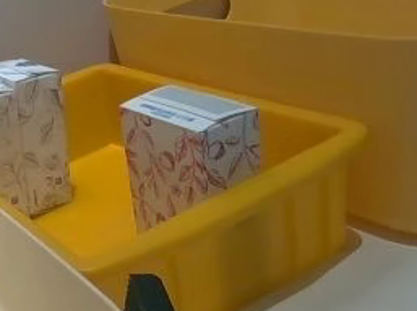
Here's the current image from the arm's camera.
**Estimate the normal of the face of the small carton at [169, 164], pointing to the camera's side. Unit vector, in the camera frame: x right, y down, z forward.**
x=-0.71, y=0.39, z=-0.59

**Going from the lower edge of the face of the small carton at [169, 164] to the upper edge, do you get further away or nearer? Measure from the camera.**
Nearer

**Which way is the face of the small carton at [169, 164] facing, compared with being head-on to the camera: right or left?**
Left

